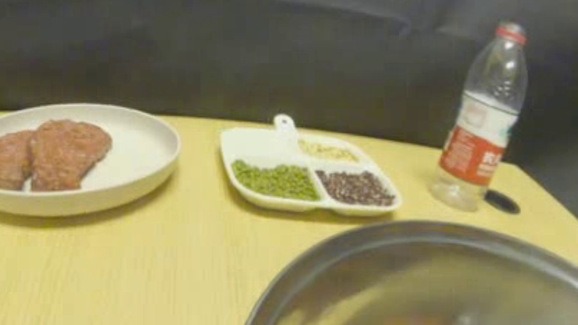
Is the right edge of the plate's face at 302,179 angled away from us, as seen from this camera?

Yes

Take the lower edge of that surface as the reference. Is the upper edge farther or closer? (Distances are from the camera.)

Farther

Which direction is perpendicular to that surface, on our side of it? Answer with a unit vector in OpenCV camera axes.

[0.19, -0.89, -0.42]

